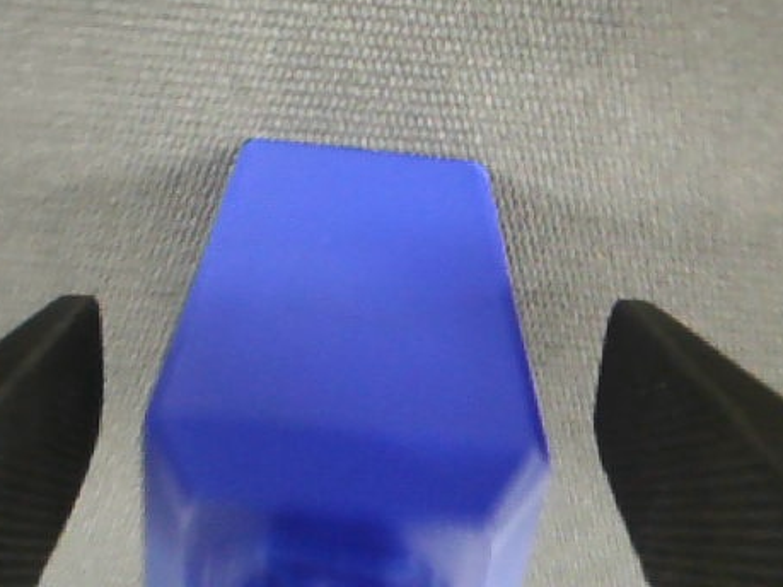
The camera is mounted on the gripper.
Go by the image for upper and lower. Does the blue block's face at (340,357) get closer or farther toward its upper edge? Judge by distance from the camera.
Farther

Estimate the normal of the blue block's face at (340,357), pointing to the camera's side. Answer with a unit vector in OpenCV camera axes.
x=0.10, y=-0.76, z=-0.64

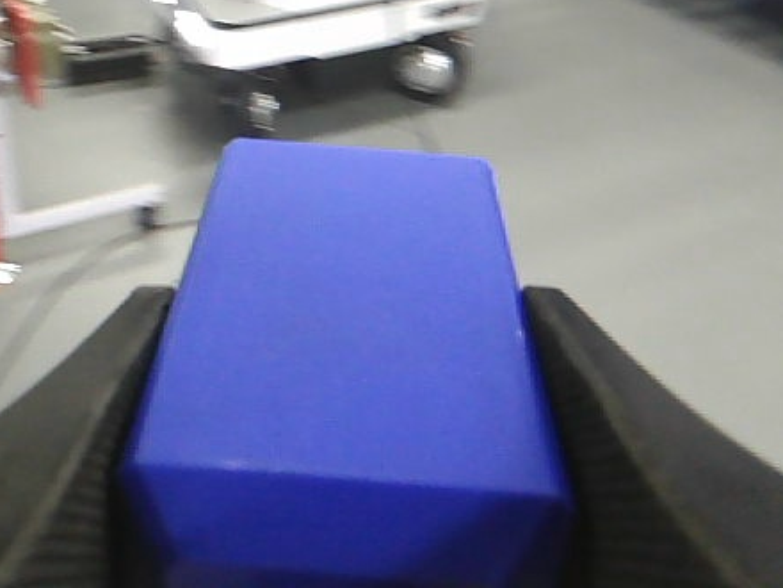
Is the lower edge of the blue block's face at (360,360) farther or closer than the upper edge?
Closer

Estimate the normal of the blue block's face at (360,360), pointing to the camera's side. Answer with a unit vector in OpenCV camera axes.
x=0.09, y=-0.82, z=-0.57

